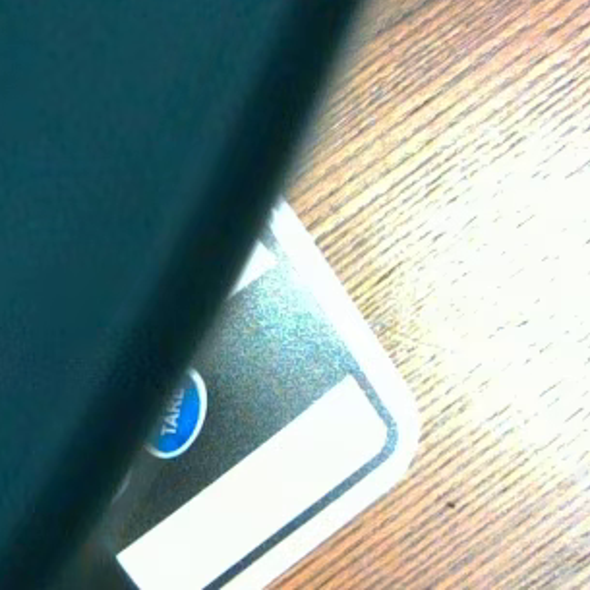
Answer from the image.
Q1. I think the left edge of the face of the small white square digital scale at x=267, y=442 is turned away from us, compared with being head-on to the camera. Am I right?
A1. Nope

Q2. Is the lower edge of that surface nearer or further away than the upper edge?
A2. Further away

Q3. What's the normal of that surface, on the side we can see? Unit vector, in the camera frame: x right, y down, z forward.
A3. (0.49, 0.20, -0.85)

